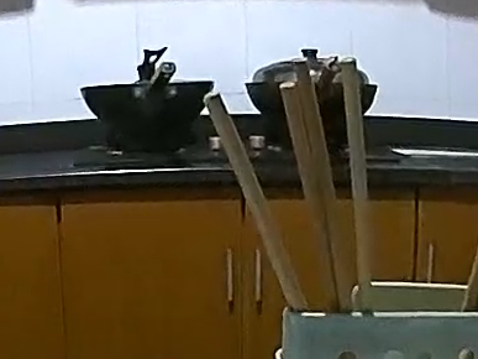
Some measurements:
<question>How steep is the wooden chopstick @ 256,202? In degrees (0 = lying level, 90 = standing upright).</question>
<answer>62 deg</answer>
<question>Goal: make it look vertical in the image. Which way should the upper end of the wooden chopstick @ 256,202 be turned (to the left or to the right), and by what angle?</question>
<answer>turn it 22 deg to the right</answer>
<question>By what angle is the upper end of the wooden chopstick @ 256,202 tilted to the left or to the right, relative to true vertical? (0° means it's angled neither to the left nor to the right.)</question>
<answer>22 deg to the left</answer>
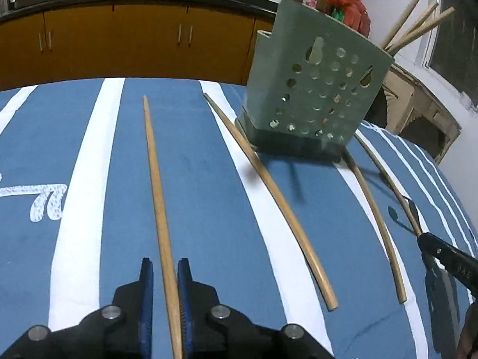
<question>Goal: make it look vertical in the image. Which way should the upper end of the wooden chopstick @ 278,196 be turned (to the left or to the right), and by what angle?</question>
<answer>turn it 31 deg to the right</answer>
